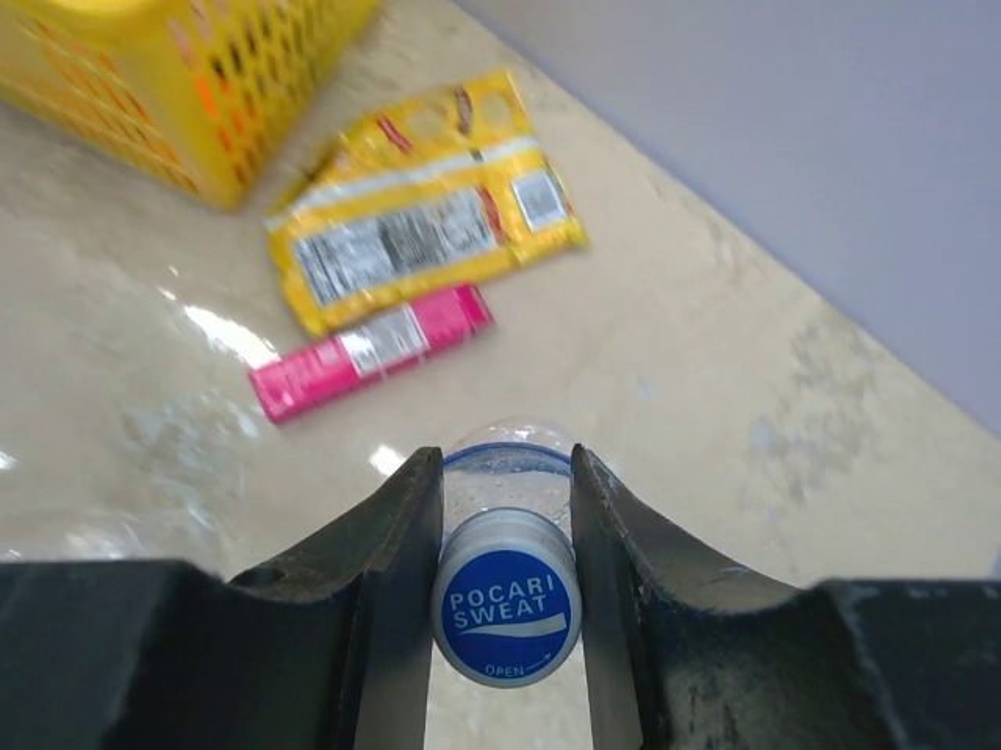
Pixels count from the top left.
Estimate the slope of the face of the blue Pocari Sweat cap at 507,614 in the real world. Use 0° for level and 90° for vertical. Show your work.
Normal (right, down, forward): x=-0.02, y=0.04, z=-1.00
Up: x=0.17, y=-0.22, z=-0.96
Result: 19 degrees
